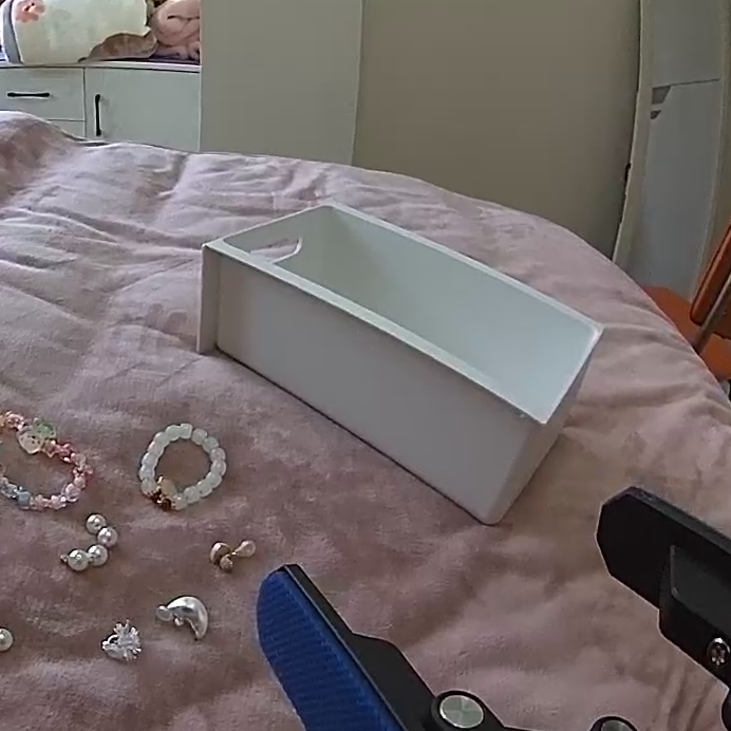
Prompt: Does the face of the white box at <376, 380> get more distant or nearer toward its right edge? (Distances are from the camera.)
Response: nearer

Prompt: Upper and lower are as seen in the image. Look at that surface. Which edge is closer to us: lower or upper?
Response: upper

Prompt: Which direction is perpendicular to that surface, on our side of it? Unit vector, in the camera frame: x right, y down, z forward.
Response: x=-0.56, y=0.45, z=-0.70

